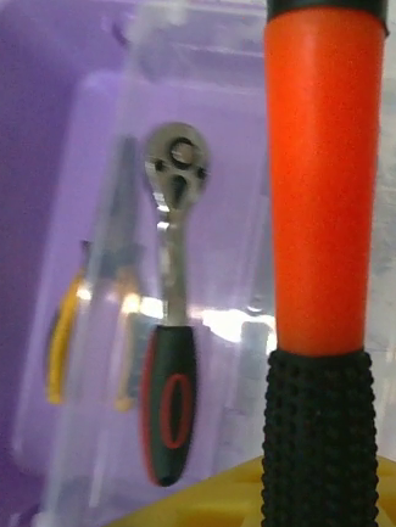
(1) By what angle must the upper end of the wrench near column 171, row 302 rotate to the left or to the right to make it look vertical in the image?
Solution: turn it left by 2 deg
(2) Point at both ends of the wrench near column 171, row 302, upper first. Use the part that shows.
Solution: column 178, row 123 and column 166, row 486
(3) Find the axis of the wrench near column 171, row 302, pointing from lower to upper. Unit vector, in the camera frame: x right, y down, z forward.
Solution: x=0.04, y=-0.99, z=0.13
